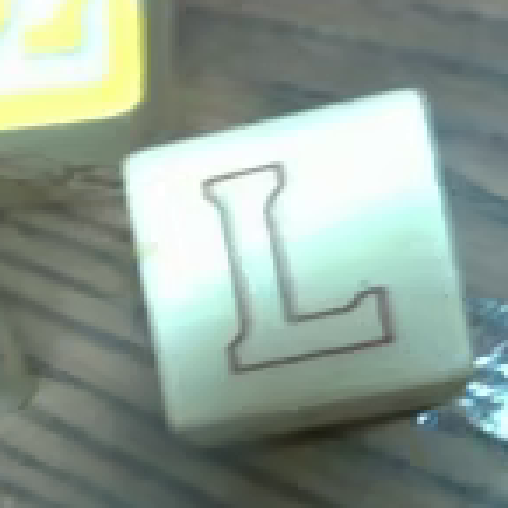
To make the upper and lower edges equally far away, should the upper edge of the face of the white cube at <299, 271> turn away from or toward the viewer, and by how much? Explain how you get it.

Normal (right, down, forward): x=-0.03, y=-0.22, z=-0.97
Result: Turn it 12 degrees toward the viewer

